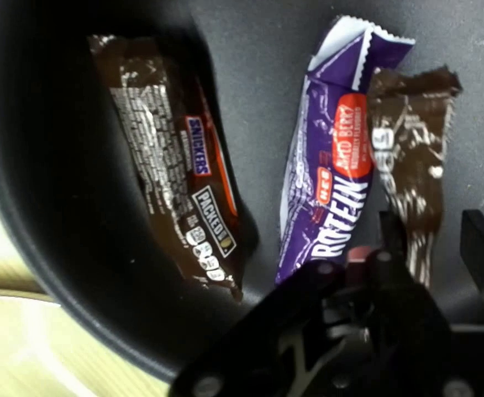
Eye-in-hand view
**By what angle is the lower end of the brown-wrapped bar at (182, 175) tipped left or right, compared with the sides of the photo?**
17 deg right.

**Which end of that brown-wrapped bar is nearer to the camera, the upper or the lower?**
Upper.

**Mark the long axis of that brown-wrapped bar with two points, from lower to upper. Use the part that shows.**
(222, 307) and (138, 29)

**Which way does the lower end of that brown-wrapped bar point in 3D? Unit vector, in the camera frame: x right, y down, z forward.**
[0.20, 0.89, 0.41]

